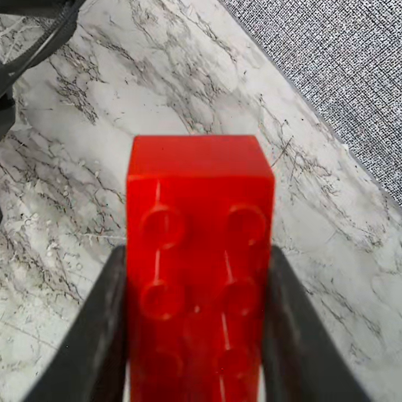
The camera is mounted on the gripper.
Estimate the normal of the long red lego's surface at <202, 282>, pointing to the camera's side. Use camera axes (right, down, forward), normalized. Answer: (0.07, 0.42, -0.90)
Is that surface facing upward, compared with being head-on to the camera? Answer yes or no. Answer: no
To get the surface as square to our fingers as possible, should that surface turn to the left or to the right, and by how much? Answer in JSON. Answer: {"turn": "left", "degrees": 5}
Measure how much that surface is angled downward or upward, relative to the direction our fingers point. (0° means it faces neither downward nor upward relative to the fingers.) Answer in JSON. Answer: {"direction": "up", "degrees": 21}
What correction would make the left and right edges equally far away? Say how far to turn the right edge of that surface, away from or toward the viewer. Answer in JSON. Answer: {"turn": "toward", "degrees": 5}
